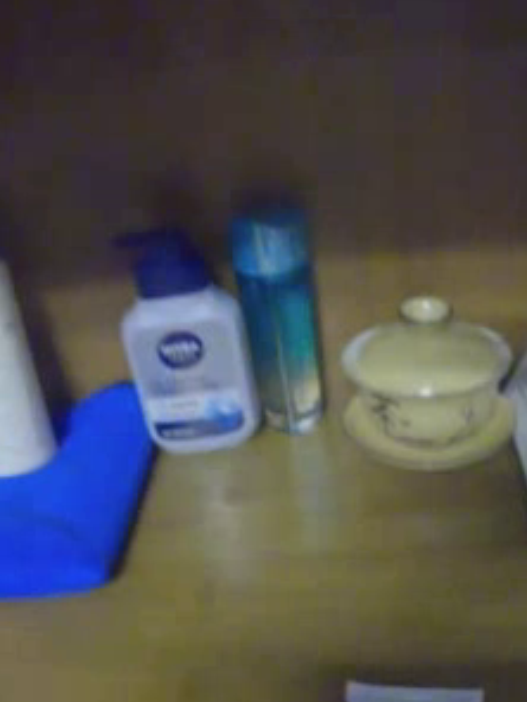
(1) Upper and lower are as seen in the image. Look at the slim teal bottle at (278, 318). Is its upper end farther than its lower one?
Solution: No
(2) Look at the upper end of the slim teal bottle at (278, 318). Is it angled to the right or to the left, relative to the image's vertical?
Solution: Left
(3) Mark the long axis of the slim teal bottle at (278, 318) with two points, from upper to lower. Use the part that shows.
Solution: (260, 204) and (297, 434)
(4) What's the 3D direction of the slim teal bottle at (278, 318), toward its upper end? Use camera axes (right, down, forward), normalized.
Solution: x=-0.14, y=-0.84, z=-0.52
